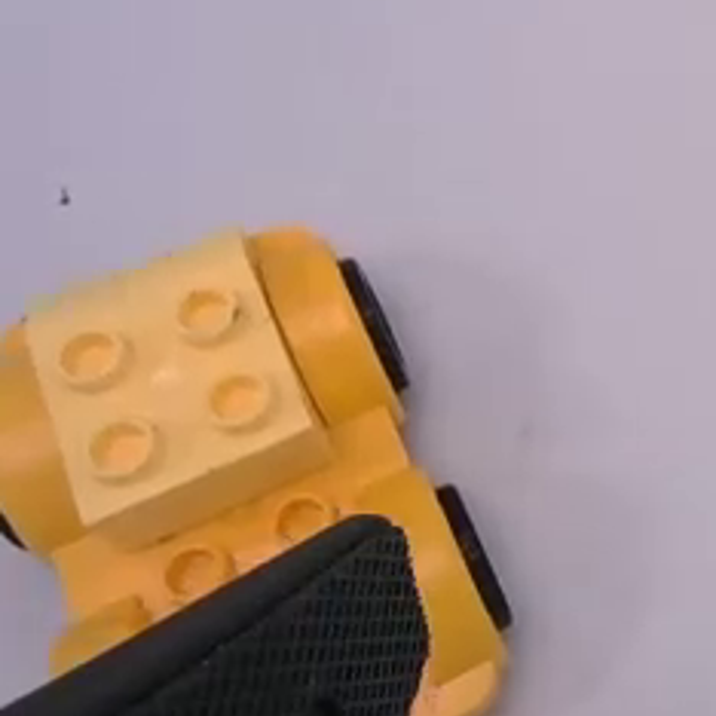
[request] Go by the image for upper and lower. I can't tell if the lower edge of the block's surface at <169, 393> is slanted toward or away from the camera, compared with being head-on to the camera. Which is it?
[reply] Toward the camera
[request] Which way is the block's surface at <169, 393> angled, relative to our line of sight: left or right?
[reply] Left
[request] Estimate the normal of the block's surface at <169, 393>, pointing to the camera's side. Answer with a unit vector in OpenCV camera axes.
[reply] [-0.15, -0.34, -0.93]
